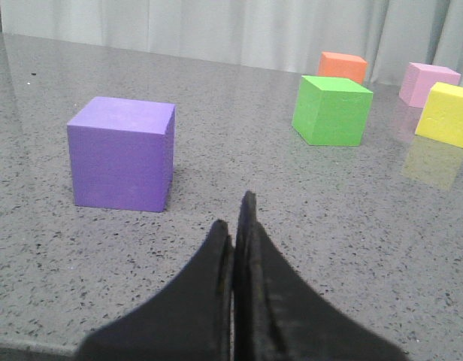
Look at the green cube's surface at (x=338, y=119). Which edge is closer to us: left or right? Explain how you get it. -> Normal (right, down, forward): [0.18, 0.49, -0.85]
Result: the left edge
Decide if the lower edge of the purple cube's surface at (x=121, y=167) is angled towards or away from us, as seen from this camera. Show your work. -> Normal (right, down, forward): [0.02, 0.48, -0.88]
Result: away from us
